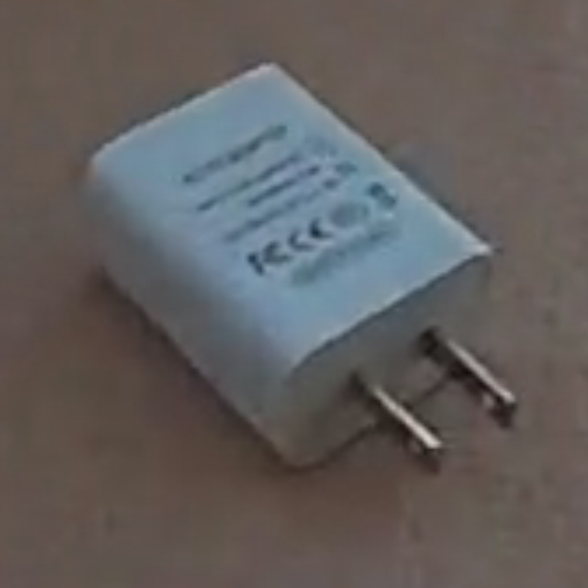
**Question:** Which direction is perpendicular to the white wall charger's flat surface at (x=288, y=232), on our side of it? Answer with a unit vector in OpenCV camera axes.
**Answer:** x=0.07, y=-0.64, z=-0.76

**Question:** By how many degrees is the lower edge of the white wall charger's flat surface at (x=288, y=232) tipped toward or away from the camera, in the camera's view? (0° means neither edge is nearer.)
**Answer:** toward by 42 deg

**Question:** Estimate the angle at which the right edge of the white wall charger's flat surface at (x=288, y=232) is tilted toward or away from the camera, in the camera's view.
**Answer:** away by 5 deg

